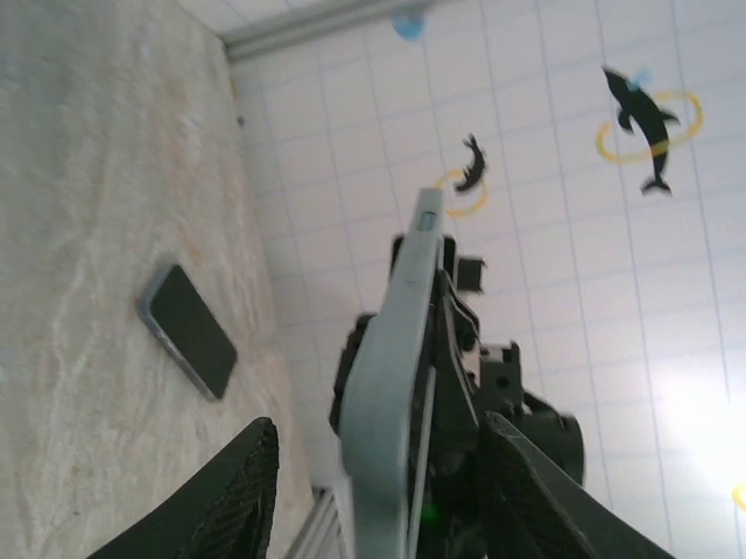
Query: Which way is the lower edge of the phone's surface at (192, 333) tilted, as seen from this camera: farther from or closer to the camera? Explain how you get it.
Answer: Normal (right, down, forward): [0.97, -0.14, -0.22]
Result: Closer to the camera
